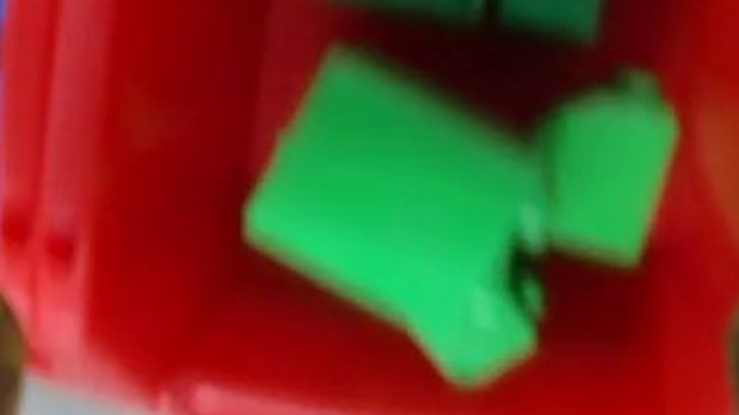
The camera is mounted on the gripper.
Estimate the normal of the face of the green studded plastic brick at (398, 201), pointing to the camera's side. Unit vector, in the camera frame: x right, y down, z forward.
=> [-0.16, 0.21, -0.96]
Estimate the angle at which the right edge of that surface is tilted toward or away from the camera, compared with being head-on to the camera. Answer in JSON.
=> {"direction": "toward", "degrees": 7}
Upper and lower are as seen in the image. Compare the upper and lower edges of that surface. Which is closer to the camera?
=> upper
